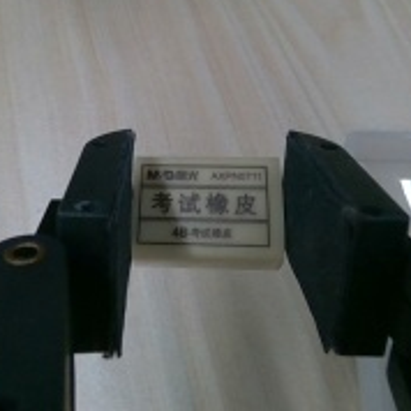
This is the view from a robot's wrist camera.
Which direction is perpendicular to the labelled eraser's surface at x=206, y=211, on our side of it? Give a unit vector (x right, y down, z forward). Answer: x=0.04, y=-0.25, z=-0.97
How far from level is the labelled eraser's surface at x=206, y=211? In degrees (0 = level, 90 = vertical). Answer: 6 degrees
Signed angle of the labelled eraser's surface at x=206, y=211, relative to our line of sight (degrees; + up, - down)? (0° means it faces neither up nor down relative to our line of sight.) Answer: 14
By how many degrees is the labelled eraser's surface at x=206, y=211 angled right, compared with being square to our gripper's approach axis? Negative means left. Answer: -4
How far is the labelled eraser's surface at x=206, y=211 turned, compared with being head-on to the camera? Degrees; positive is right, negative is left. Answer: 3
